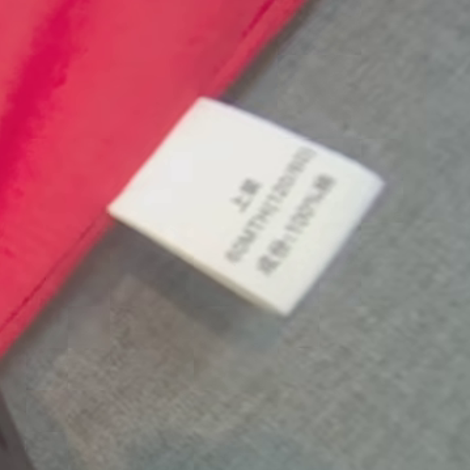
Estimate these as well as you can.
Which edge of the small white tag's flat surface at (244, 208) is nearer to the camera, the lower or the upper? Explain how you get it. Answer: Normal (right, down, forward): [-0.02, -0.38, -0.92]
Result: Lower
